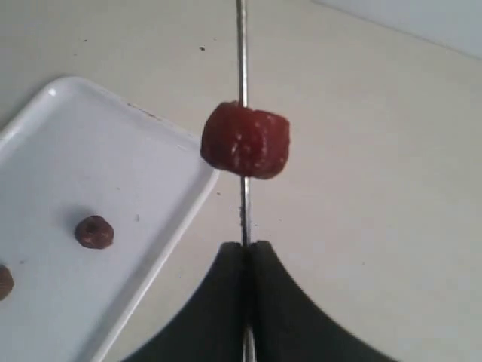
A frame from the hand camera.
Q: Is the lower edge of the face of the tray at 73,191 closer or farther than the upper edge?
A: Closer.
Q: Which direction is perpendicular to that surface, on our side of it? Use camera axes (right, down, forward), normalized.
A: (-0.02, -0.37, -0.93)
